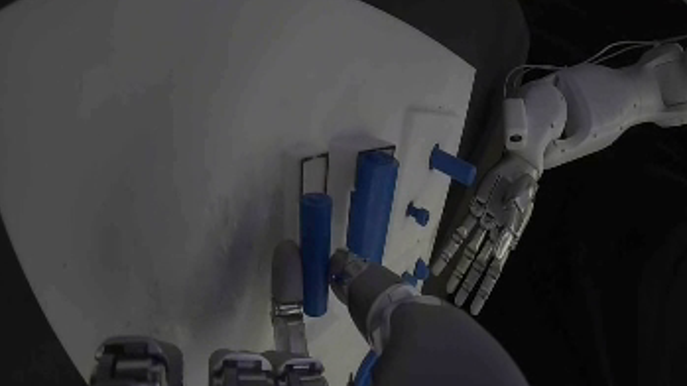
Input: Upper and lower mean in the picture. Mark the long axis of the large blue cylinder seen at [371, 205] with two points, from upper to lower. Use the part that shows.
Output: [381, 151] and [361, 259]
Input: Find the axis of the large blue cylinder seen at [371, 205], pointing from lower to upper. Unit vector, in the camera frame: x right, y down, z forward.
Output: x=0.15, y=-0.92, z=-0.36
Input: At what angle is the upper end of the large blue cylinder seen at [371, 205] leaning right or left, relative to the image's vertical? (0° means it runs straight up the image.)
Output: 10° right
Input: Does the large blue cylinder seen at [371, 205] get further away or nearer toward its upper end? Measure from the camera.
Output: nearer
